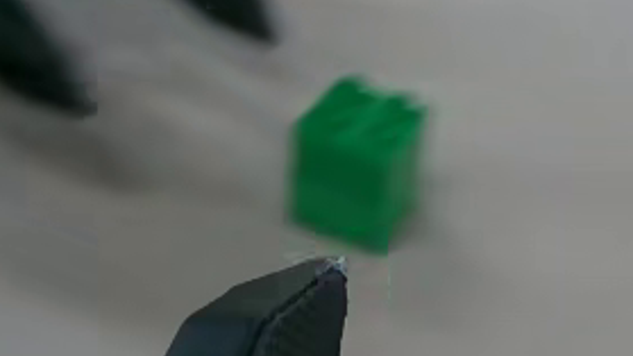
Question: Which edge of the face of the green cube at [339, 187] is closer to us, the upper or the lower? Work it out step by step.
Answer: Normal (right, down, forward): [-0.42, 0.55, -0.72]
Result: upper

